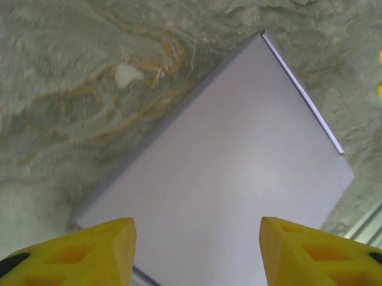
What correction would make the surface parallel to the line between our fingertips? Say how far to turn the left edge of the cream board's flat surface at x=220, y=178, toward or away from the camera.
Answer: turn it 22° away from the camera
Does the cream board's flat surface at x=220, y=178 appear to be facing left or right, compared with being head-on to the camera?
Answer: right
